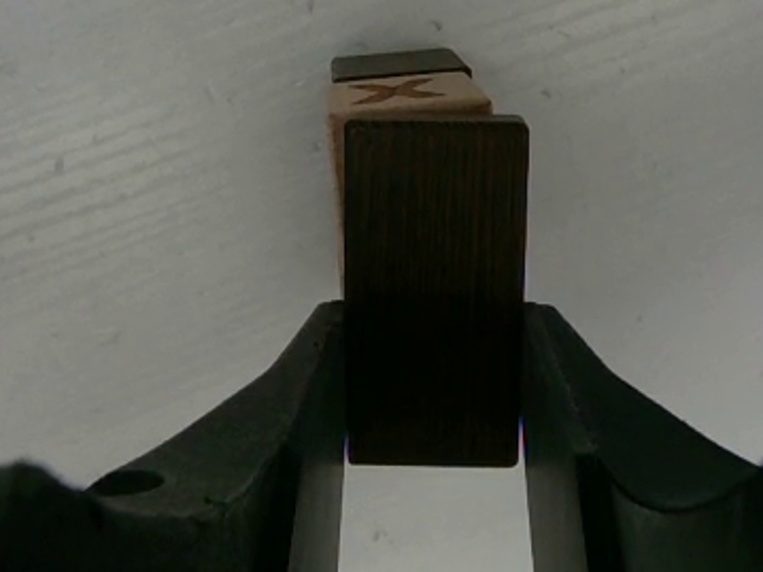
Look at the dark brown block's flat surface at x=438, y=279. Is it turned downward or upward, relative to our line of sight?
downward
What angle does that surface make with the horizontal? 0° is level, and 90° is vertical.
10 degrees
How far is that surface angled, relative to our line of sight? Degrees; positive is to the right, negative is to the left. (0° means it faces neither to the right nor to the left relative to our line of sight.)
-1
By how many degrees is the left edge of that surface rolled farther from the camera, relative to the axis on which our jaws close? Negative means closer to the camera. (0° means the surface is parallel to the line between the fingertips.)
0
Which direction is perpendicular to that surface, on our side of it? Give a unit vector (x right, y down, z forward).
x=-0.08, y=0.33, z=-0.94
